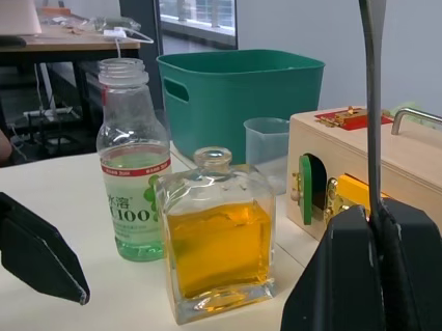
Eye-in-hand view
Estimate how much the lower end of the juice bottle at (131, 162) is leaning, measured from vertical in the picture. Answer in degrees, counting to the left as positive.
-4
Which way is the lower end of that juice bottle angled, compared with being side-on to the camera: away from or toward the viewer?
away
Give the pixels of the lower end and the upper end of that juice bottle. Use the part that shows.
(137, 263) and (125, 58)
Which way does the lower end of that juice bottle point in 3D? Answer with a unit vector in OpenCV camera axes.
x=0.00, y=0.98, z=0.22
